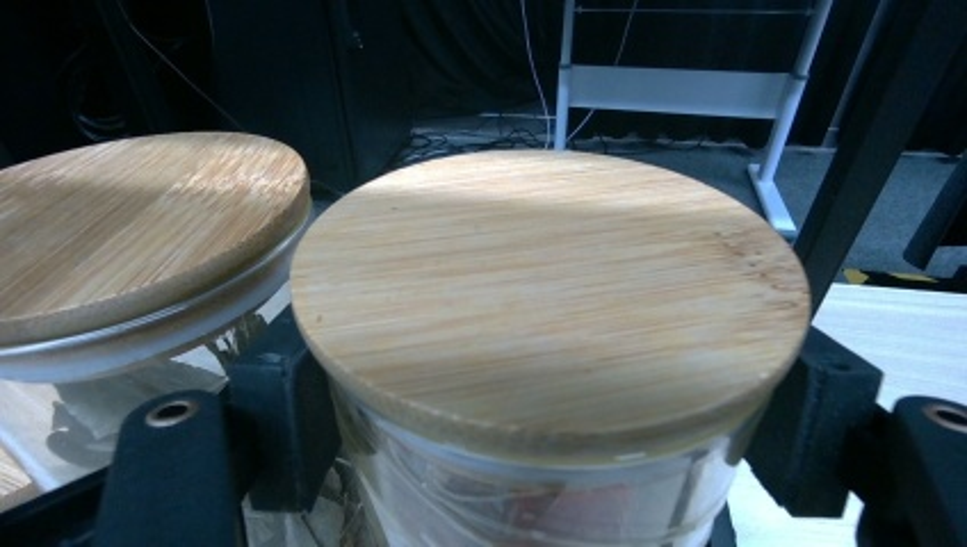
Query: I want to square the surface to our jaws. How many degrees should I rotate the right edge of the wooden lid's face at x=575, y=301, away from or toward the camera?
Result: turn it away from the camera by 1 degree
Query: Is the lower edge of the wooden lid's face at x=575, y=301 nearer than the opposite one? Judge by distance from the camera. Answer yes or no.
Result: yes
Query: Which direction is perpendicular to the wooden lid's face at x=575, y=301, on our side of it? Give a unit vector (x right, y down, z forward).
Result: x=0.00, y=-0.79, z=-0.61
